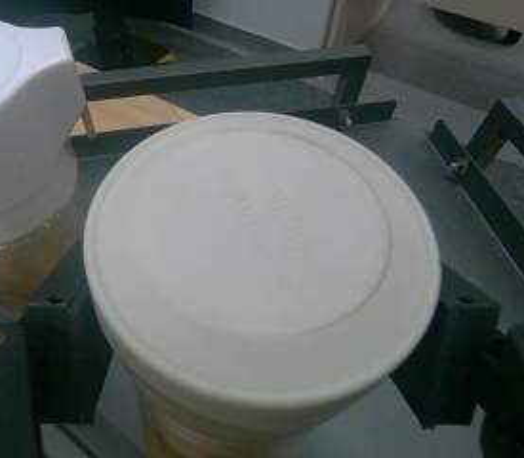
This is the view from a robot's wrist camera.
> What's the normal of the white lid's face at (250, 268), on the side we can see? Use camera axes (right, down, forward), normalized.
x=0.13, y=-0.59, z=-0.79
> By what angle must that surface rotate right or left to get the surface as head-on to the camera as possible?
turn it left by 7°
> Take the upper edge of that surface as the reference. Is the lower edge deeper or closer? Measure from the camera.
closer
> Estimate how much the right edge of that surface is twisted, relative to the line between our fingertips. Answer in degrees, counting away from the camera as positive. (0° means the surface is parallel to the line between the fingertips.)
0
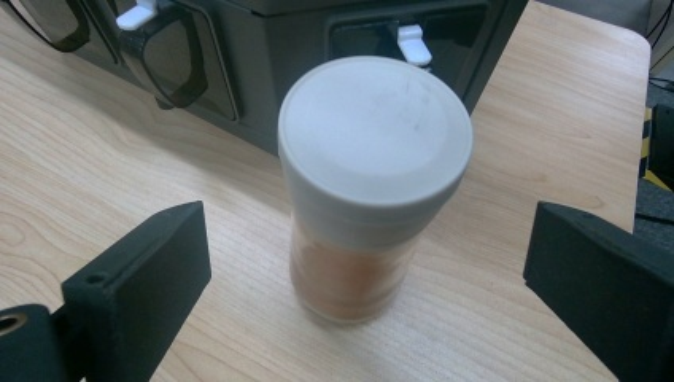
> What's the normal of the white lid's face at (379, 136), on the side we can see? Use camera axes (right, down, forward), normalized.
x=0.04, y=-0.48, z=-0.88
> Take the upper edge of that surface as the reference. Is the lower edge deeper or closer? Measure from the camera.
closer
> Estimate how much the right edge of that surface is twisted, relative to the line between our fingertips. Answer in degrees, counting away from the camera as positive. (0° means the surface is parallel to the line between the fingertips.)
2
